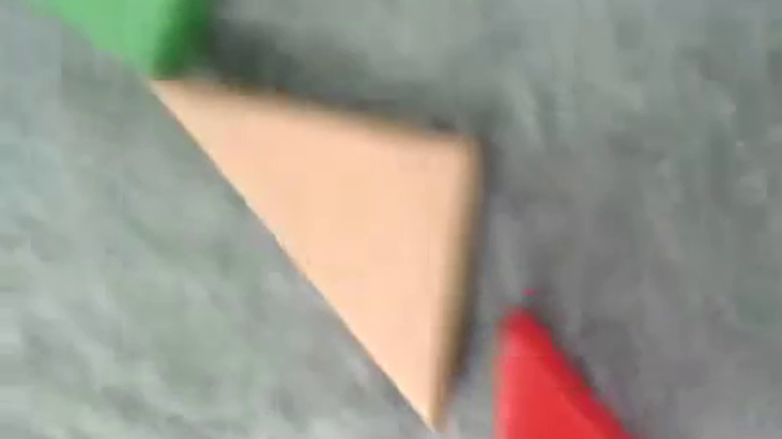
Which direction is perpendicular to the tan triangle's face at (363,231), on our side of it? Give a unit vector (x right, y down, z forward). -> x=-0.26, y=0.21, z=-0.94
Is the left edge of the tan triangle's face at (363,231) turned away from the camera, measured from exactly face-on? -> yes
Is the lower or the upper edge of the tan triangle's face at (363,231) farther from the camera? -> lower
